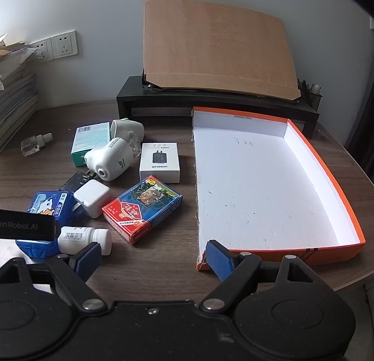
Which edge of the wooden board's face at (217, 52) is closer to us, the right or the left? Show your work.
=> Normal (right, down, forward): (0.11, 0.14, -0.98)
Result: the left edge
